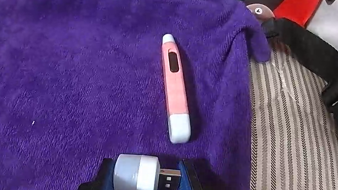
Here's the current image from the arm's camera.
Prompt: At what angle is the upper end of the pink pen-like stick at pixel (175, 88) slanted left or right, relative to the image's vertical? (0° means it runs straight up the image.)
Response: Left by 7 deg.

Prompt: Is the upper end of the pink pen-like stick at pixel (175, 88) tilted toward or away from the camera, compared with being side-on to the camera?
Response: Away from the camera.

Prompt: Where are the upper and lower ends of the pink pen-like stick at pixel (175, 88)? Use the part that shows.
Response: (168, 33) and (181, 143)

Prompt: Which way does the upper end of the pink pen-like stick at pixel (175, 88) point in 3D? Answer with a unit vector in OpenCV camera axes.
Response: x=-0.08, y=-0.84, z=0.54

